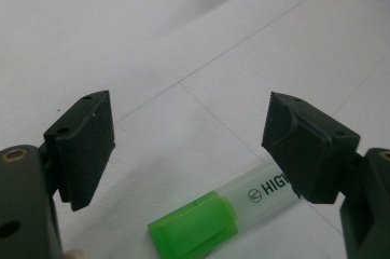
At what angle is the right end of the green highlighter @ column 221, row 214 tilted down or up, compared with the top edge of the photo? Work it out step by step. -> Ends: right column 287, row 180; left column 155, row 248
Result: 27° up
